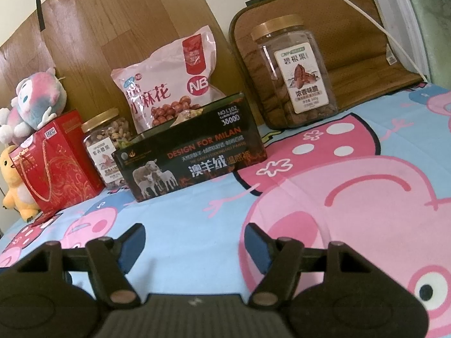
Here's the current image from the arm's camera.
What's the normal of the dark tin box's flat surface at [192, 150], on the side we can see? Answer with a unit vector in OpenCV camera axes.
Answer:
[-0.05, 0.38, -0.92]
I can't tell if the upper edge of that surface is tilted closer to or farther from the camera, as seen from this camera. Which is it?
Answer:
closer to the camera
